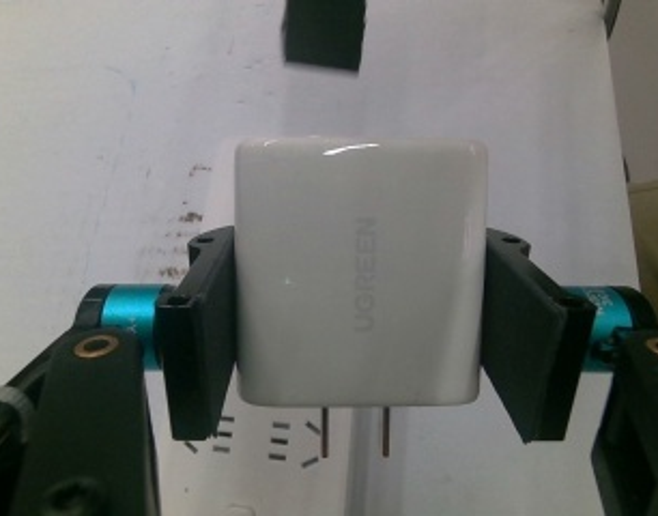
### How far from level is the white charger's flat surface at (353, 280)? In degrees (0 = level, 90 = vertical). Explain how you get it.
Normal (right, down, forward): [0.01, 0.08, -1.00]
Up: [-0.12, -0.35, -0.93]
Result: 26 deg.

